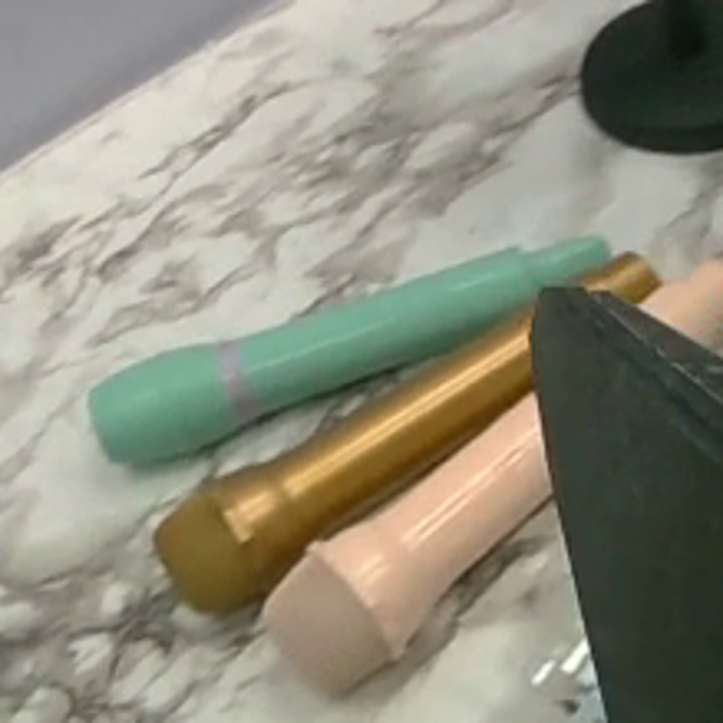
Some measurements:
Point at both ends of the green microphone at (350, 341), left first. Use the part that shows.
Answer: (96, 434) and (607, 246)
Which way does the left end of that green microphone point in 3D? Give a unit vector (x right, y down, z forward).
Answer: [-0.94, 0.35, 0.00]
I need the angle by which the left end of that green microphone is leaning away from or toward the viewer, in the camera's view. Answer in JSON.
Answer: {"direction": "none", "degrees": 0}
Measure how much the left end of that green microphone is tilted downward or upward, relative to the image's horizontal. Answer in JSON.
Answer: {"direction": "down", "degrees": 20}
